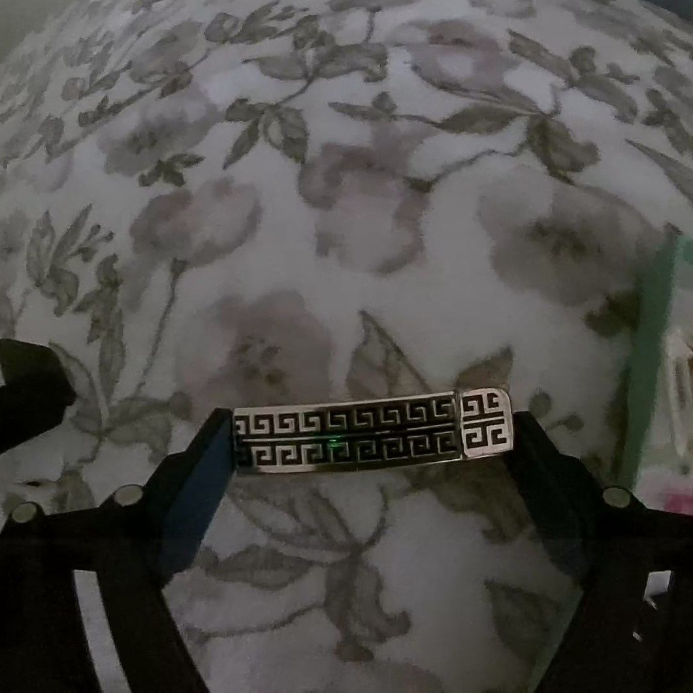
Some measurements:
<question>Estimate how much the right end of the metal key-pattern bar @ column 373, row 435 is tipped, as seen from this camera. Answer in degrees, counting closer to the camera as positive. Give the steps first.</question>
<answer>Ends: right column 513, row 417; left column 232, row 442
Axis, left to right (right, down, forward): [0.99, -0.09, -0.10]
Result: 4</answer>
